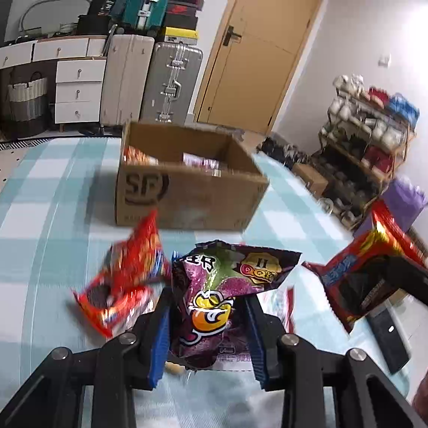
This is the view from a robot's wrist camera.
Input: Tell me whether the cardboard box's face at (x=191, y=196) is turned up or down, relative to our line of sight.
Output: Down.
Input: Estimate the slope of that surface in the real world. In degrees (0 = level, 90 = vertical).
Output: 90°.
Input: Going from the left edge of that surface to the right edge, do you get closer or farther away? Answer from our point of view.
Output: Farther away.
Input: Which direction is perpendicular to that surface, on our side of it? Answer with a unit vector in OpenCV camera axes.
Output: (0.22, 0.65, -0.73)
